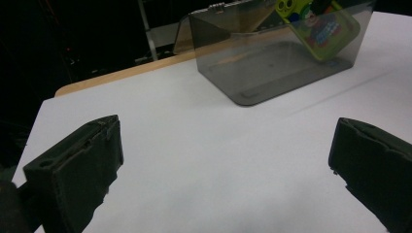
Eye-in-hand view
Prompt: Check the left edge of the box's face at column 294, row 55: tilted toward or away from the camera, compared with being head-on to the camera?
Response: toward the camera

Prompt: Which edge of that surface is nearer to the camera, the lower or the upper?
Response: the upper edge

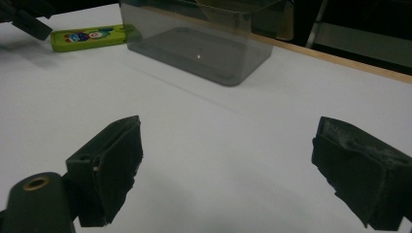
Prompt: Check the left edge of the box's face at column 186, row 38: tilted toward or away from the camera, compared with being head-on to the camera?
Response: away from the camera

